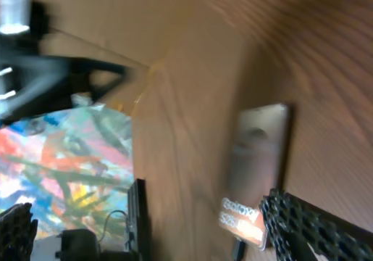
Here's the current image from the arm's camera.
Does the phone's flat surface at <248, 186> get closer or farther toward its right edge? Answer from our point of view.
Closer
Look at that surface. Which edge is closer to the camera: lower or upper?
Lower
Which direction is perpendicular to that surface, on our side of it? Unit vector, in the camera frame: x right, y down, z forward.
x=-0.86, y=-0.31, z=-0.40
